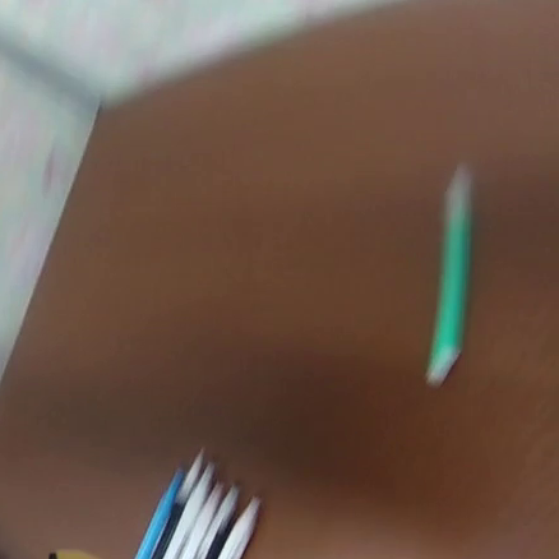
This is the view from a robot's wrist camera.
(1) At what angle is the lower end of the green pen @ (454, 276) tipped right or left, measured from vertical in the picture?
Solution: 4° left
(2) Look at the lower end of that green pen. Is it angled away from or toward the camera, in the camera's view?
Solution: toward
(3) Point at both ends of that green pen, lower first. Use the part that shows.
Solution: (439, 387) and (456, 165)
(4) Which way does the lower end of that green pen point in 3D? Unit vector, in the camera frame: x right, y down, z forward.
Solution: [-0.22, 0.92, -0.33]
